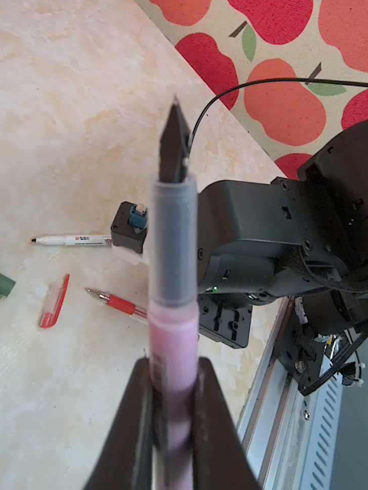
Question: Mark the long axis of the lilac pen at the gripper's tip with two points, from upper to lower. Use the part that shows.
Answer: (175, 97) and (173, 489)

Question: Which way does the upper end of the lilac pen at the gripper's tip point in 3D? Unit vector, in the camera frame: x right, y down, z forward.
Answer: [0.02, -0.90, -0.43]

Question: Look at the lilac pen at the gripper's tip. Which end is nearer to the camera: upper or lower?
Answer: upper

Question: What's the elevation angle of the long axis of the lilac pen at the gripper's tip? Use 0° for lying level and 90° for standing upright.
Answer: 43 degrees

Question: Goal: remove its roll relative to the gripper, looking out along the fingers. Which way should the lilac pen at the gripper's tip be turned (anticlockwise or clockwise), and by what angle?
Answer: 0 degrees

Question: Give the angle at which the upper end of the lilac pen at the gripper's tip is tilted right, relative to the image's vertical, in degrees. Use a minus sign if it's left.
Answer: 0

